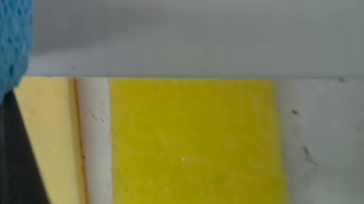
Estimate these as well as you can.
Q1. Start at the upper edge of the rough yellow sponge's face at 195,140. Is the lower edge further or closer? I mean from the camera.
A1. Further

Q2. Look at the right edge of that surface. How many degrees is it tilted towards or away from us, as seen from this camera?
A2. 1 deg towards us

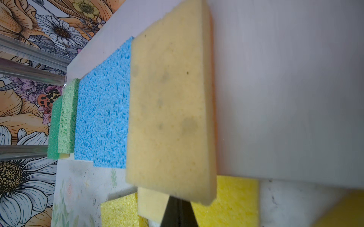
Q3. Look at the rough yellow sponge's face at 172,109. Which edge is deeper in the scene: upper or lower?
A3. The upper edge

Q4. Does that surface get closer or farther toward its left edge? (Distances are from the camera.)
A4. Farther

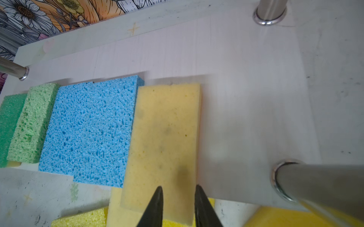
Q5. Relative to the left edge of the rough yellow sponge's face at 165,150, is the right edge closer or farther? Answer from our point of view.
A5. Closer

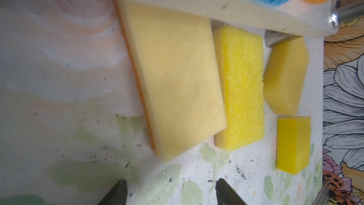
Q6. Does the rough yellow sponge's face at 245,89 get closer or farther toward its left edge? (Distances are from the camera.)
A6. Closer

